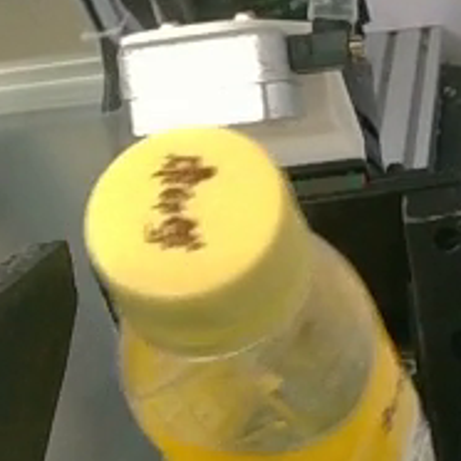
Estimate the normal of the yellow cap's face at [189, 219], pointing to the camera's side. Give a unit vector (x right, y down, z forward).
x=-0.17, y=-0.44, z=-0.88
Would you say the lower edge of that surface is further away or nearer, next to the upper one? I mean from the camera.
nearer
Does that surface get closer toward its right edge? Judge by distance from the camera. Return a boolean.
true
